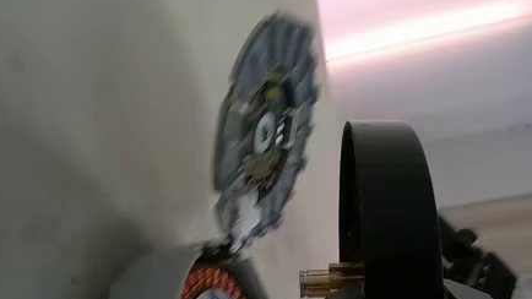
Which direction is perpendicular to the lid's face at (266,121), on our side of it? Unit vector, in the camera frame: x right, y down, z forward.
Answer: [0.71, 0.24, -0.66]
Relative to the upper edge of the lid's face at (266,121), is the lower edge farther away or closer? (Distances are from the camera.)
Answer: farther away
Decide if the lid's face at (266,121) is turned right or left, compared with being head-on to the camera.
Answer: right
